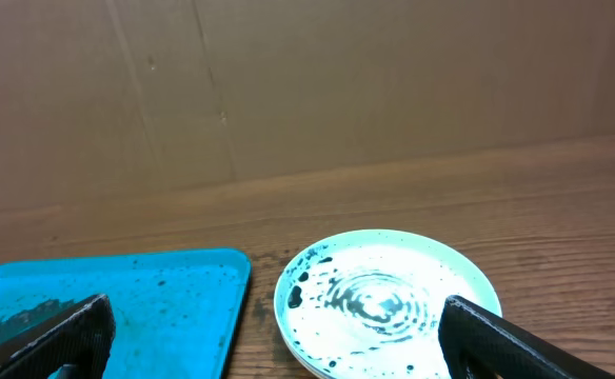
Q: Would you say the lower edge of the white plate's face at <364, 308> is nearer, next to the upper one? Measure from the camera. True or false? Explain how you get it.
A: Normal (right, down, forward): [-0.13, -0.88, -0.46]
Result: True
